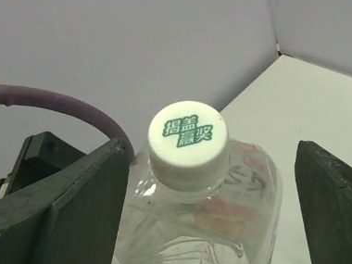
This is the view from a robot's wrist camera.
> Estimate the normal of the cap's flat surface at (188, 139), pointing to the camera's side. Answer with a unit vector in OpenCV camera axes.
x=-0.08, y=-0.49, z=-0.87
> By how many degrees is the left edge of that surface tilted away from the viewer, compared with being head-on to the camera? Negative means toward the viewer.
4
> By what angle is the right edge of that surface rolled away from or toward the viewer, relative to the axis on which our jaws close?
0 deg.
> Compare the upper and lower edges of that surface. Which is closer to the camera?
Lower.
